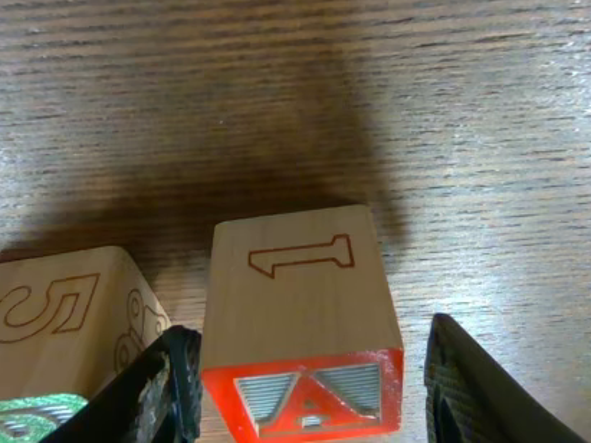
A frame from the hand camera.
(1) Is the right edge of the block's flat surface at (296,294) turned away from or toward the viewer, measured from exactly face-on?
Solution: Toward
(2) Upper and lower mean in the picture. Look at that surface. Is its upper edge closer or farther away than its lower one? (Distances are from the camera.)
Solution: Farther away
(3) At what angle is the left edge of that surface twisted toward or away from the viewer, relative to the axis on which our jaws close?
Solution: 8° away
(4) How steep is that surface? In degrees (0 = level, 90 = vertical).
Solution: 86°
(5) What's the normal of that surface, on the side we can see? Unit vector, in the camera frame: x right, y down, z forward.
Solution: [-0.13, -0.65, -0.75]
